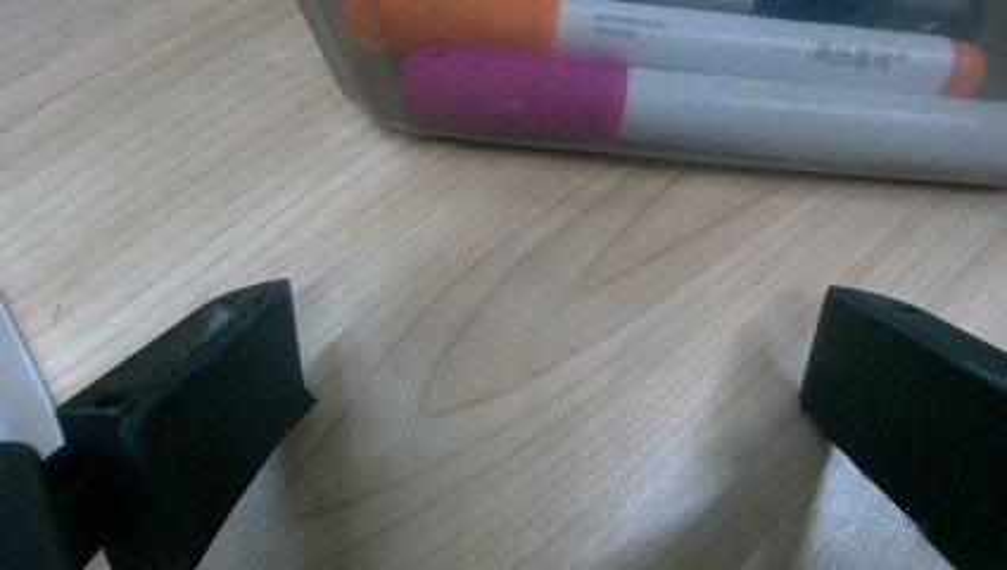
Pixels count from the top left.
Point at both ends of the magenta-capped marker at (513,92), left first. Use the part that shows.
(399,82) and (625,103)
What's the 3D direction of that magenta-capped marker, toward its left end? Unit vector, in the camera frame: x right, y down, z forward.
x=-0.99, y=-0.12, z=0.06
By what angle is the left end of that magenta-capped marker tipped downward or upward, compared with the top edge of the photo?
Upward by 5°.
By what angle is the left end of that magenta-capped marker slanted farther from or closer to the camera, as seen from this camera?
Farther from the camera by 5°.
